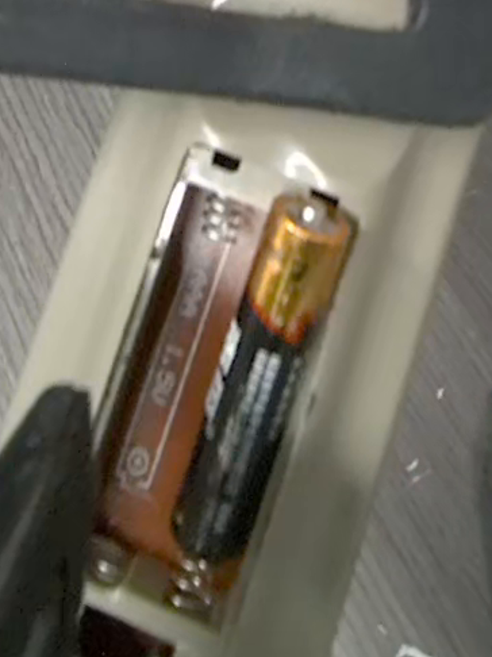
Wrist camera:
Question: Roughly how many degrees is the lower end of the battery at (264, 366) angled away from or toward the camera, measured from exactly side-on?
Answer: 22° away

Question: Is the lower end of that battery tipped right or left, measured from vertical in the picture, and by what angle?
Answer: 18° left

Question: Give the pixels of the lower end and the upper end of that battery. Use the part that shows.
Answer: (201, 564) and (318, 195)

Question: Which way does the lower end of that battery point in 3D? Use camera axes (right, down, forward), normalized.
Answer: [-0.32, 0.89, 0.34]

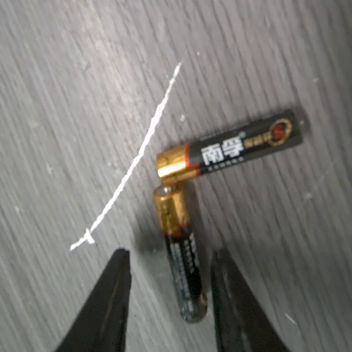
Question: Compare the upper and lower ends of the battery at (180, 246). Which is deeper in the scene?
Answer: lower

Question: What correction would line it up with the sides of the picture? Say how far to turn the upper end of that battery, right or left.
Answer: turn it 12° right

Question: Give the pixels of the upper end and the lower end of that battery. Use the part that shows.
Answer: (166, 183) and (196, 321)

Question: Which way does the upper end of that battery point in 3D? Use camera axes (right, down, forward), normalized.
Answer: [-0.21, -0.90, -0.37]

